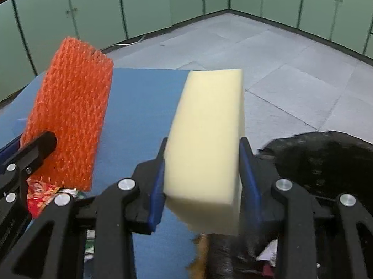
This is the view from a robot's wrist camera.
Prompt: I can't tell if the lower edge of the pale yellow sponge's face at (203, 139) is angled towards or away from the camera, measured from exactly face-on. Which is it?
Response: Towards the camera

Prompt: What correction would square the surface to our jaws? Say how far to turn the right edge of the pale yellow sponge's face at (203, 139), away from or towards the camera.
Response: Turn it 8° away from the camera

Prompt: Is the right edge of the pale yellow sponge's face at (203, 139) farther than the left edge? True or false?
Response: False

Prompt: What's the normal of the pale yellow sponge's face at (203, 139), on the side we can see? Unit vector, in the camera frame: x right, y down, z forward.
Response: [-0.21, -0.57, -0.80]

